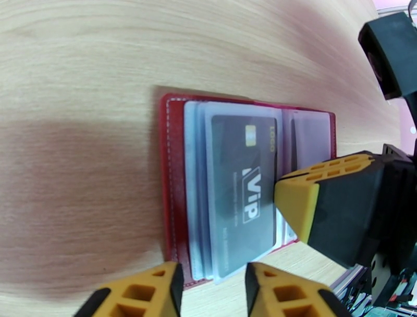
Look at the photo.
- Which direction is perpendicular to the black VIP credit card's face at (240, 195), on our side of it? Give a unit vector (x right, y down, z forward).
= (0.56, 0.05, -0.83)
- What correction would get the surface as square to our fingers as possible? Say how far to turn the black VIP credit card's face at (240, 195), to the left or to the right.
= turn it 36 degrees left
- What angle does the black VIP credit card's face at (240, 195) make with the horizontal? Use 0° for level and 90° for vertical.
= 4 degrees
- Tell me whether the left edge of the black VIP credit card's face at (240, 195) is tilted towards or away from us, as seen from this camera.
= towards
